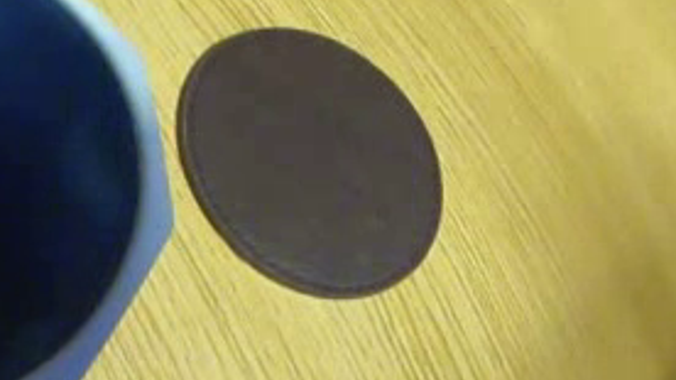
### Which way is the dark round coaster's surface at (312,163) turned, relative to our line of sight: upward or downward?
up

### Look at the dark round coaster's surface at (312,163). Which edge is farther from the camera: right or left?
the right edge

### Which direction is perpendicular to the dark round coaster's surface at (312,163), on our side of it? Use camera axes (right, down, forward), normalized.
x=0.55, y=-0.38, z=-0.74

